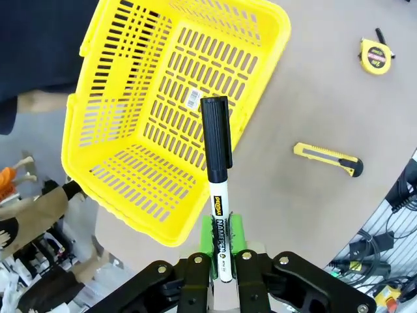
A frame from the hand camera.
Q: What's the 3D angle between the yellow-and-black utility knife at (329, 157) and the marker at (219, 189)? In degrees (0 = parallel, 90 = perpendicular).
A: 72 degrees.
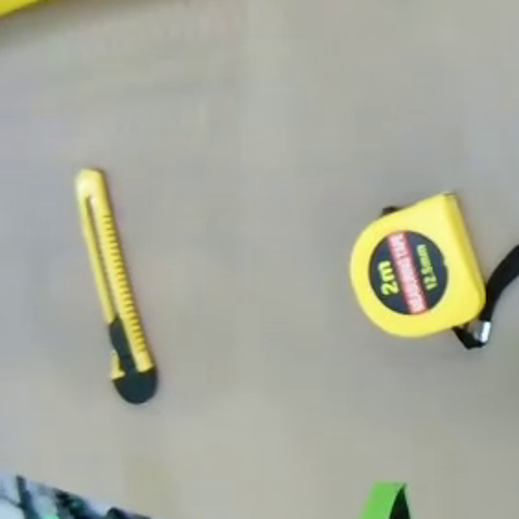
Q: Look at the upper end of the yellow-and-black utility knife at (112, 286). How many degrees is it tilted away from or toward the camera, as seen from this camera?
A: Away from the camera by 4 degrees.
